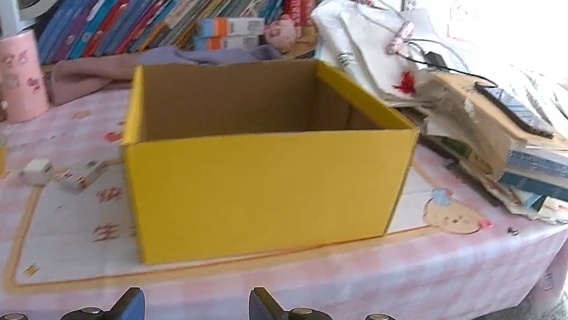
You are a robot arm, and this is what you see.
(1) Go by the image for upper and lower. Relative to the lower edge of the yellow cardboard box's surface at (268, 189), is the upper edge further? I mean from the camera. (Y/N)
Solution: N
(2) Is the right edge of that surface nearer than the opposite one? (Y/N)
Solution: N
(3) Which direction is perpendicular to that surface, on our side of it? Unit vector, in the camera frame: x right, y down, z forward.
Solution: [0.31, 0.52, -0.80]
